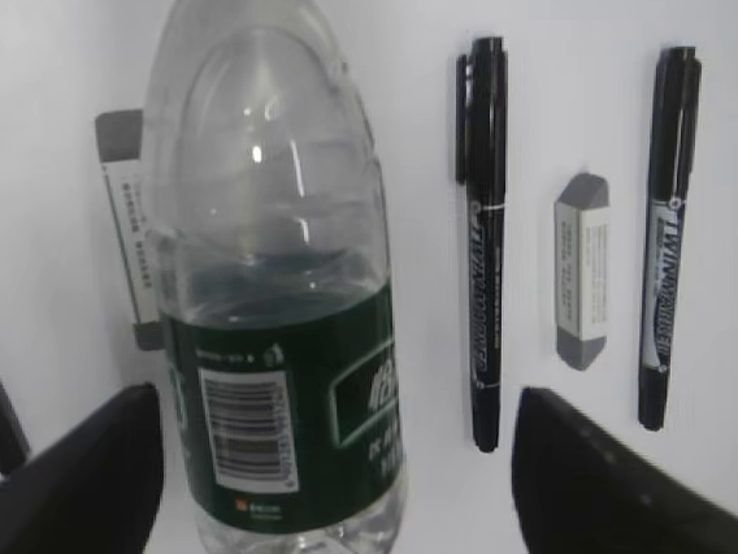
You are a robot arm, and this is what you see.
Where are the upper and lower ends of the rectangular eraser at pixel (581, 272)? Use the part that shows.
(581, 174) and (582, 370)

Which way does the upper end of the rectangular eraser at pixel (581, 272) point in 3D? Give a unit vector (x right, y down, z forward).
(-0.10, -0.94, -0.33)

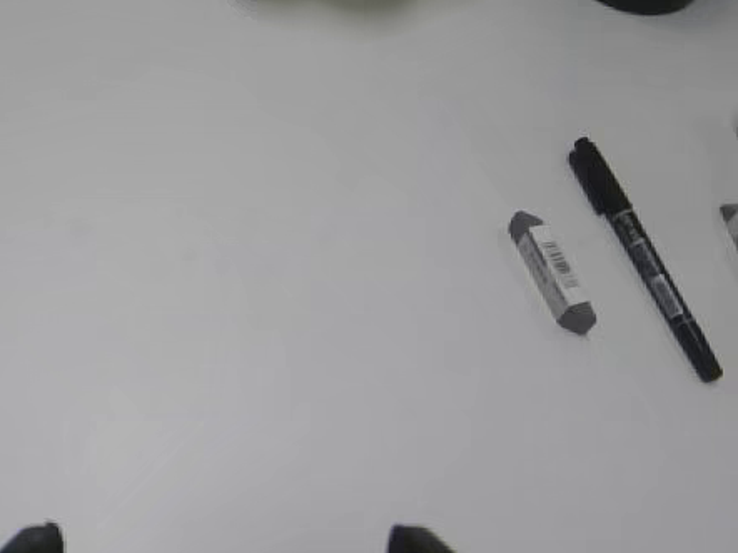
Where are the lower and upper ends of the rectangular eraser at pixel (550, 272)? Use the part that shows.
(585, 333) and (517, 212)

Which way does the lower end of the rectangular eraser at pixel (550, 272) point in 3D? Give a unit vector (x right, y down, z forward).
(0.36, 0.81, -0.46)

